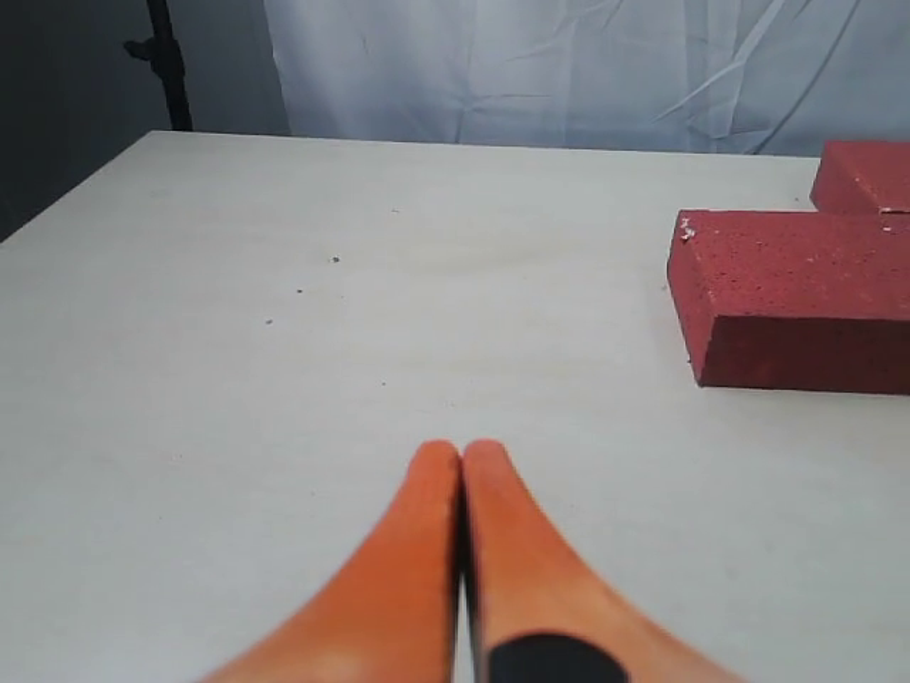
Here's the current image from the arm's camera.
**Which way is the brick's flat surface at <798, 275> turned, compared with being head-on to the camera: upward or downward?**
up

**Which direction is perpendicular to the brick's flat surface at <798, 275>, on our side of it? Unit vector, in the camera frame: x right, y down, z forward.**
[-0.02, -0.79, -0.62]

